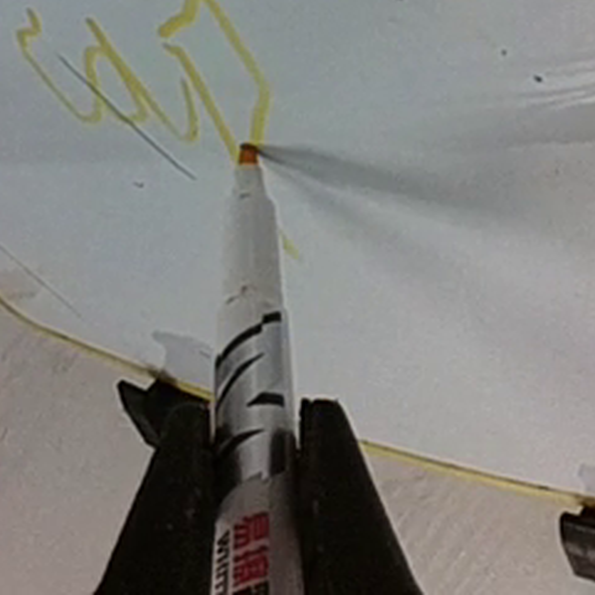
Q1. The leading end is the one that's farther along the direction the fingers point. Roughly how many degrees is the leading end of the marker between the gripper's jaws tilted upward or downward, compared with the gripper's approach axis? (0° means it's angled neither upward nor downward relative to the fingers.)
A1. Down by 4 degrees

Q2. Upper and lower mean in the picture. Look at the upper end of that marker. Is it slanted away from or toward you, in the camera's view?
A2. Away

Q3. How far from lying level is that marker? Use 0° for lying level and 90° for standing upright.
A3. 26 degrees

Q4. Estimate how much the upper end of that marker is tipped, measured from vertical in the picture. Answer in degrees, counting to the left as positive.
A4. 1

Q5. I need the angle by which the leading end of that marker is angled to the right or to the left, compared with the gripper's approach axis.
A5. Left by 1 degree

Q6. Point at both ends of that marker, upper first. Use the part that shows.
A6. (250, 144) and (259, 594)

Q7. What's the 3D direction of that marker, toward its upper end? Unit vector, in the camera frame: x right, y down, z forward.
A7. (-0.06, -0.67, 0.74)

